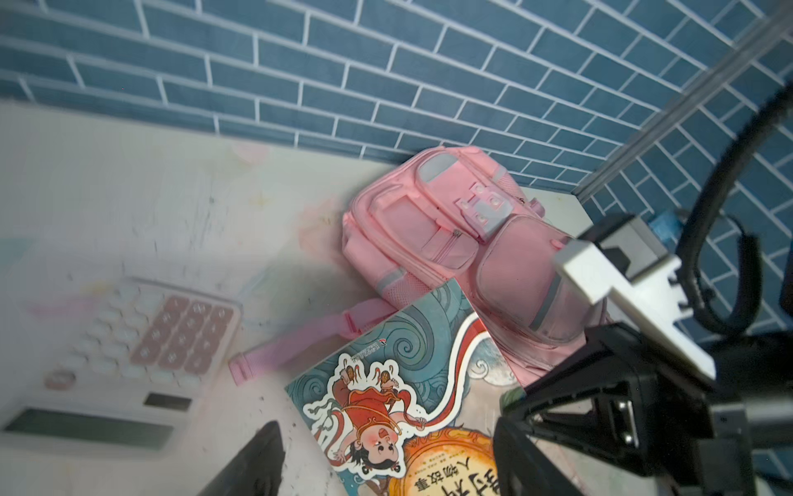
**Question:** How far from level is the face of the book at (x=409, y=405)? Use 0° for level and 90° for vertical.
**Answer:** 36°

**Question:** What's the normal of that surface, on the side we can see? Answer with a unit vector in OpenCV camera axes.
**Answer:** x=-0.02, y=-0.16, z=-0.99

